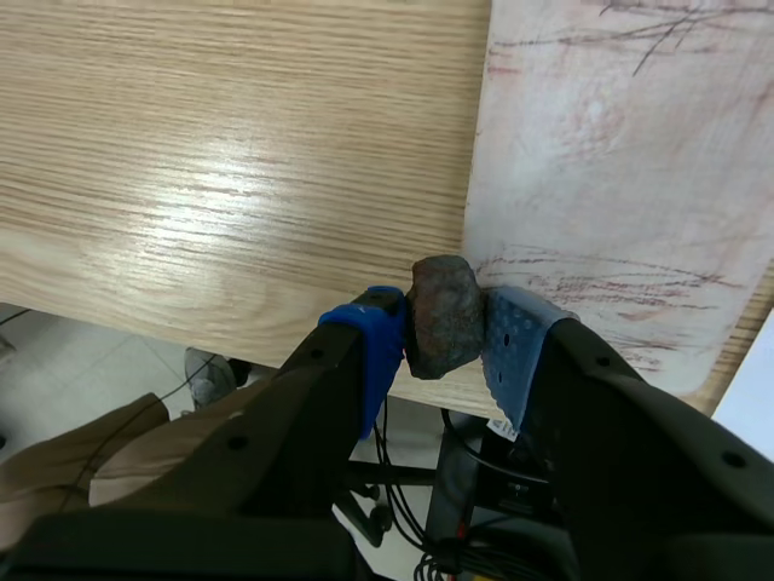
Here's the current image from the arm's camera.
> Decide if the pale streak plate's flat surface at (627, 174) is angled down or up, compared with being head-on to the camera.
Down
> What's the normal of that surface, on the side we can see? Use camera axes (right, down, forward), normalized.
(-0.22, 0.51, -0.83)
